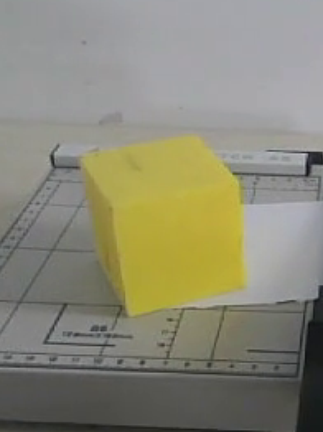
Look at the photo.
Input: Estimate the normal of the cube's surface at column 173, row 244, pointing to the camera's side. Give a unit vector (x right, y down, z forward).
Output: x=0.30, y=0.42, z=-0.85
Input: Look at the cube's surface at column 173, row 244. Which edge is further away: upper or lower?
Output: Lower
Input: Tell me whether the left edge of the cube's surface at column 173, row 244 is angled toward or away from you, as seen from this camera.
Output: Toward
